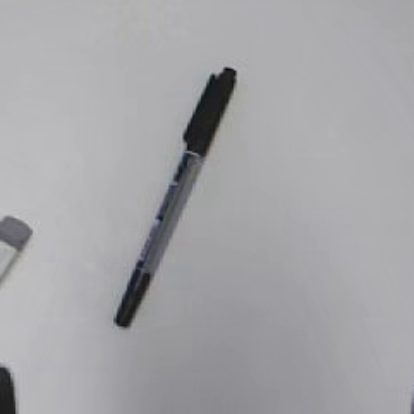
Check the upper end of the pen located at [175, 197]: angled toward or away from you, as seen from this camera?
away from me
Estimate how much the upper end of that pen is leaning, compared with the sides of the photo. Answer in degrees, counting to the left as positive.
-22
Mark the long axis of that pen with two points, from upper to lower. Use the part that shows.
[228, 67] and [122, 326]
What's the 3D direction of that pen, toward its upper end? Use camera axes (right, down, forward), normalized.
x=0.37, y=-0.91, z=0.18
